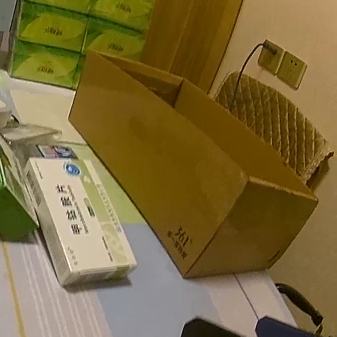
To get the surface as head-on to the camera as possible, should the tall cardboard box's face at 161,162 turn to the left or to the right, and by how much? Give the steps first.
Normal (right, down, forward): [-0.70, -0.07, -0.71]
Result: turn it to the right by 46 degrees
